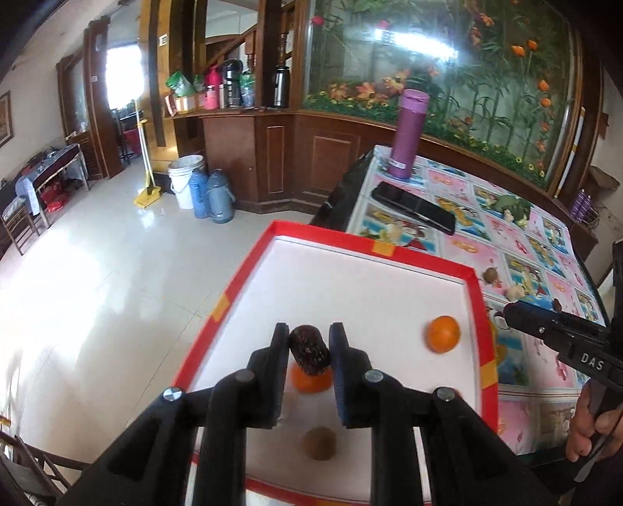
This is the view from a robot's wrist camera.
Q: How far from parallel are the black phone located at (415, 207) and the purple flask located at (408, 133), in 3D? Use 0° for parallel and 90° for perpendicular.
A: 88 deg.
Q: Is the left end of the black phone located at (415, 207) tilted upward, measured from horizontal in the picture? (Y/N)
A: Y
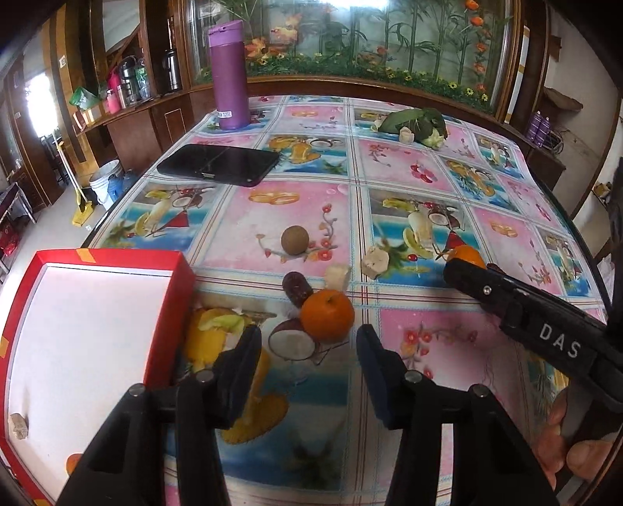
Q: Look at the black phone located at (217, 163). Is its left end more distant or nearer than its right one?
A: More distant.
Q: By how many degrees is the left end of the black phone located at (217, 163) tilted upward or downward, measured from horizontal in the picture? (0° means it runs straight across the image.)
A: Up by 5 deg.
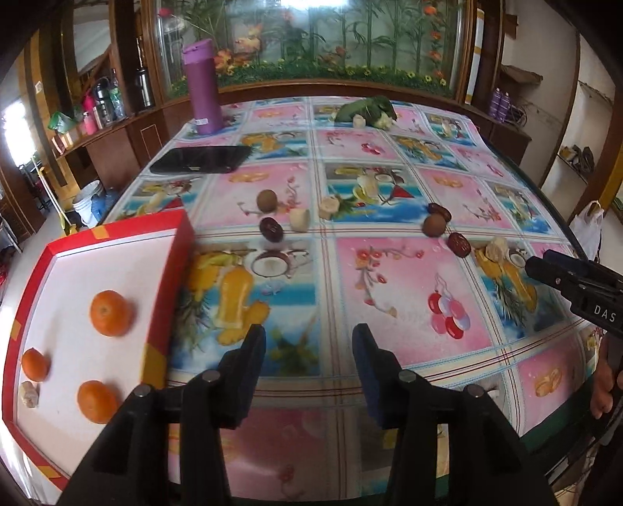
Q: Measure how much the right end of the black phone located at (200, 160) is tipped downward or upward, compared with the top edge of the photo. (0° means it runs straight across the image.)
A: Up by 3 deg.
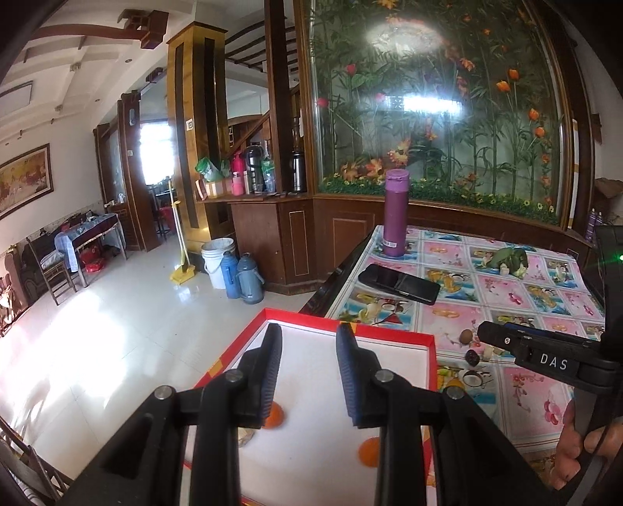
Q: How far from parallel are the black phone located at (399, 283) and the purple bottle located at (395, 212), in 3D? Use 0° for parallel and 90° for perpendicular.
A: 87 deg.
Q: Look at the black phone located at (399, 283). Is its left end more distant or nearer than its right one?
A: More distant.
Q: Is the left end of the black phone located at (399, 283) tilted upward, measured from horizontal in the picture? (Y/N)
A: Y
